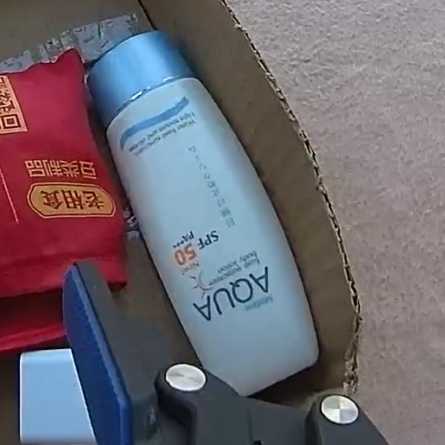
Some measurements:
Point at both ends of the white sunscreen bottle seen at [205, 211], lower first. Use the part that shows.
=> [273, 385] and [122, 42]
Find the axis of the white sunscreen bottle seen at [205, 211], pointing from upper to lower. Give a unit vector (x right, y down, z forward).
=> [0.41, 0.87, -0.25]
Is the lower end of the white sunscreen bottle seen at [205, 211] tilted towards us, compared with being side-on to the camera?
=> Yes.
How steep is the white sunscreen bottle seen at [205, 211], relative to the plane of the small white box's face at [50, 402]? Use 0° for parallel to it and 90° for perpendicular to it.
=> 3 deg.
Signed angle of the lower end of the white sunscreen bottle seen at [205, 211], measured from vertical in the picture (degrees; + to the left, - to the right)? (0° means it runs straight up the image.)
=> -24
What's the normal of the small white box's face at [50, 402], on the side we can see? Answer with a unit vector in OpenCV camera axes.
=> [0.05, -0.25, -0.97]
